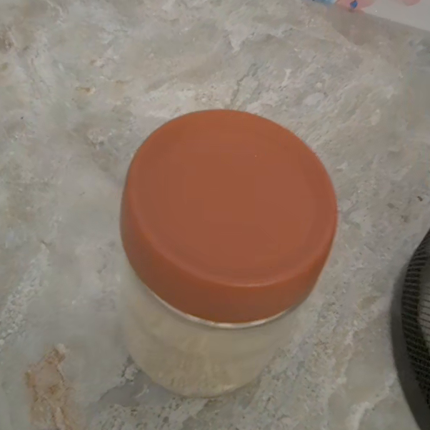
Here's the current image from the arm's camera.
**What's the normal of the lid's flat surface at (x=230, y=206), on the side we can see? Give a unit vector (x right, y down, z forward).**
(0.08, -0.50, -0.86)

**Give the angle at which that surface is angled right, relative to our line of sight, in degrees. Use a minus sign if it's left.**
7

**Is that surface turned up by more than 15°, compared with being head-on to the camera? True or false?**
true

